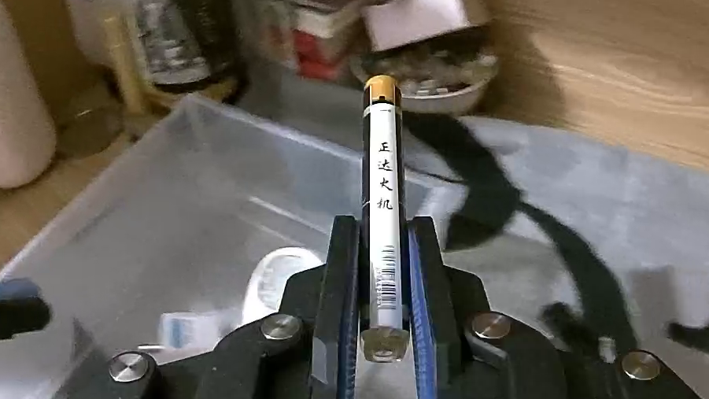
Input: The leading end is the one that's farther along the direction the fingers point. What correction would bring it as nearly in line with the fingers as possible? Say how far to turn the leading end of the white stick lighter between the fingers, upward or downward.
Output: turn it down by 41 degrees
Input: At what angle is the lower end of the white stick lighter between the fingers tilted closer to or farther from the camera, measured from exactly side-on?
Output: closer by 24 degrees
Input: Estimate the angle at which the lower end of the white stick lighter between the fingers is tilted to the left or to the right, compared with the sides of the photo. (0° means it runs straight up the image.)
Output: 0 degrees
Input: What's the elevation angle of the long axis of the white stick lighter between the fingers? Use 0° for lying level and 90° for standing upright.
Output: 17 degrees
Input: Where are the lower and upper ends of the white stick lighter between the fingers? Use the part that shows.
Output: (384, 362) and (384, 75)
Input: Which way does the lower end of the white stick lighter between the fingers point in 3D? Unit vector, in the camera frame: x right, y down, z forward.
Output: (-0.03, 0.91, -0.41)
